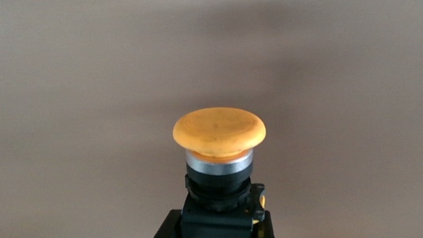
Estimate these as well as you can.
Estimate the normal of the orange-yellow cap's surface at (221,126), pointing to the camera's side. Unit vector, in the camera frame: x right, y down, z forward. [-0.04, -0.88, -0.48]
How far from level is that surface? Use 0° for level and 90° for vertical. 84°.
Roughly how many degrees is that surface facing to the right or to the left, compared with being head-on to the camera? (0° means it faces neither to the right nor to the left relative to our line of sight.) Left by 2°.
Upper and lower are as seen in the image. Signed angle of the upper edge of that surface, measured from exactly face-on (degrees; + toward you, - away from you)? -60
